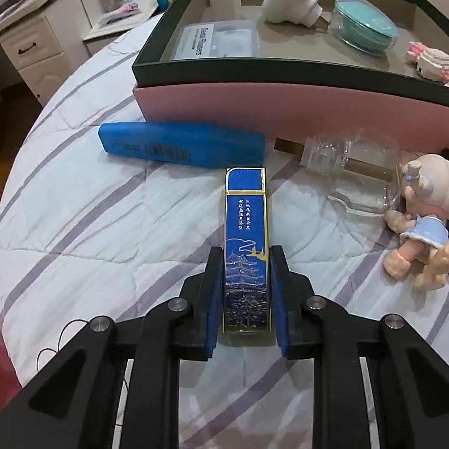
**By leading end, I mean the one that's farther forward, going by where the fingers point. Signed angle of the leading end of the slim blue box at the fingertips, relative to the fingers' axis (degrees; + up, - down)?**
51

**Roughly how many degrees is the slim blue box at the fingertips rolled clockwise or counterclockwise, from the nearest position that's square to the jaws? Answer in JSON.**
{"direction": "none", "degrees": 0}

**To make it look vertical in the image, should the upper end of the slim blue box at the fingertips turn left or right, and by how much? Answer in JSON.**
{"turn": "none", "degrees": 0}

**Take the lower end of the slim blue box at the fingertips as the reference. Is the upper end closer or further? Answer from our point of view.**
further

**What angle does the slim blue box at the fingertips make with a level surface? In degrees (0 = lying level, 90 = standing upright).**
5 degrees

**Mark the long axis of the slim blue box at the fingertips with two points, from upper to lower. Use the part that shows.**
(245, 166) and (245, 333)

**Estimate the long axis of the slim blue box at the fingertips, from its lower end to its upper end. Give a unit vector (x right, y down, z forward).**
(0.03, -0.96, 0.27)

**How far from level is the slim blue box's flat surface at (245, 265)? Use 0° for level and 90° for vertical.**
6 degrees

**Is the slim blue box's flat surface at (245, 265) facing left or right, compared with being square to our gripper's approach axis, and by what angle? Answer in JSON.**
{"direction": "left", "degrees": 6}

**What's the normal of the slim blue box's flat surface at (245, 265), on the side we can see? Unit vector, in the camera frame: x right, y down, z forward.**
(-0.13, -0.27, -0.95)

